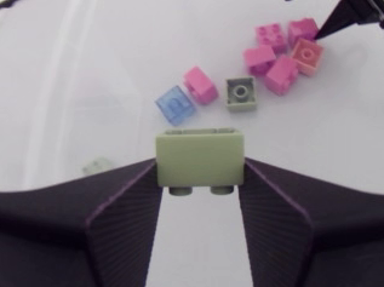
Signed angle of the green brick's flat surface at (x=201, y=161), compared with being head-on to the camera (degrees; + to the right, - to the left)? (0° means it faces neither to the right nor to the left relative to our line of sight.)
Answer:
-2
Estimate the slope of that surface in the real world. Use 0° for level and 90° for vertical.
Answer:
25 deg.
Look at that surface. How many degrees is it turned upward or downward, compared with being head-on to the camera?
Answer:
13 deg downward.
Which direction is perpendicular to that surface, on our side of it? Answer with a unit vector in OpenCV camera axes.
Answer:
(-0.07, 0.15, -0.99)
